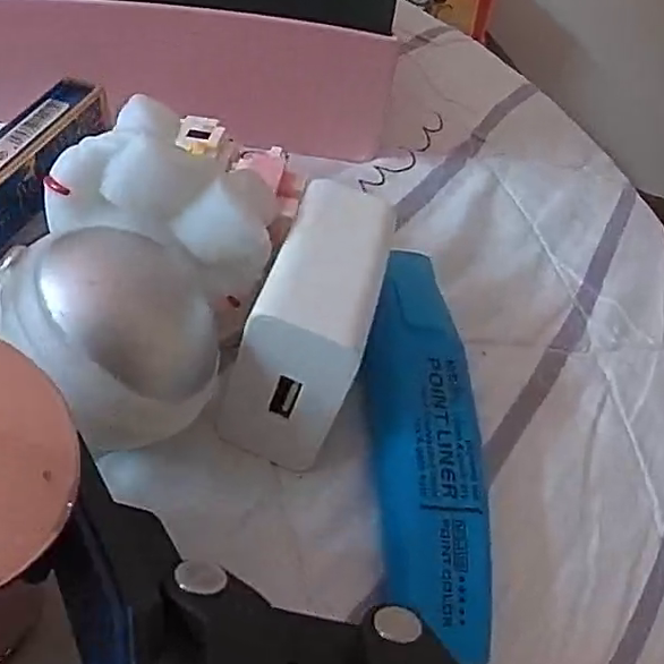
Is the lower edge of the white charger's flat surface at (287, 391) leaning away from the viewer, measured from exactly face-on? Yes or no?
yes
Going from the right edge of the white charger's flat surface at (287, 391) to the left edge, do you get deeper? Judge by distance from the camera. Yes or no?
yes
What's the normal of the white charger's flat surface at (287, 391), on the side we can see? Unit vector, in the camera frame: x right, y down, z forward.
[-0.16, 0.58, -0.80]
